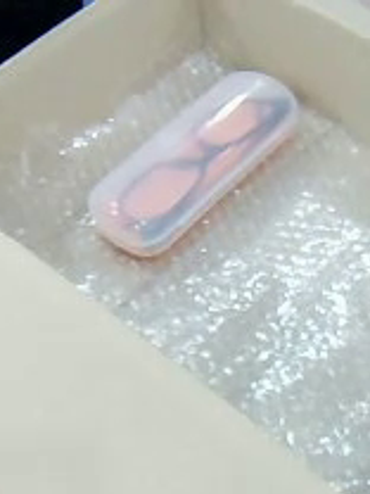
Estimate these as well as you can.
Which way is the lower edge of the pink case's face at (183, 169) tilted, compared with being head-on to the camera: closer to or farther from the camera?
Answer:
Closer to the camera.
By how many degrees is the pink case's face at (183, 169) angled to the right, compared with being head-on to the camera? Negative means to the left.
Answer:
-6
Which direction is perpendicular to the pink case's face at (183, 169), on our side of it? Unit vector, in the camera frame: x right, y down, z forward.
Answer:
x=-0.08, y=-0.56, z=-0.83
